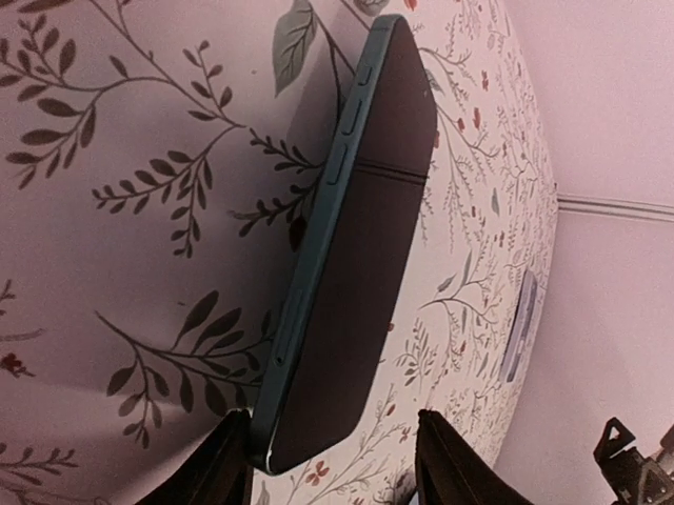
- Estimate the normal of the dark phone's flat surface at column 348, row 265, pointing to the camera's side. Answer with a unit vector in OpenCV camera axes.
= (0.86, 0.19, -0.48)
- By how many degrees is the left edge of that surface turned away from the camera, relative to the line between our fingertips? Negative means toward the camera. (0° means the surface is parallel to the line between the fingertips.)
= -59
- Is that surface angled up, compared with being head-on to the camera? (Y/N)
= N
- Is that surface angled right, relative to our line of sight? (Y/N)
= Y
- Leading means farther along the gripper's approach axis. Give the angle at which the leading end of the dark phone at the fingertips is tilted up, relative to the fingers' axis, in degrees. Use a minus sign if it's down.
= 60
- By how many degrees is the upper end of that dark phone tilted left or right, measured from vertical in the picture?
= Right by 14°
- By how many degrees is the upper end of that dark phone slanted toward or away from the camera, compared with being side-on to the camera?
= Away from the camera by 8°
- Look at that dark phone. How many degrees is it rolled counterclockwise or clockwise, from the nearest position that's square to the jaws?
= Clockwise by 17°
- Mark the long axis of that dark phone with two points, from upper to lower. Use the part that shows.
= column 413, row 19 and column 295, row 481
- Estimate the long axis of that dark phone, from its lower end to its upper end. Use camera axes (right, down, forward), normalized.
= (0.25, -0.97, 0.07)
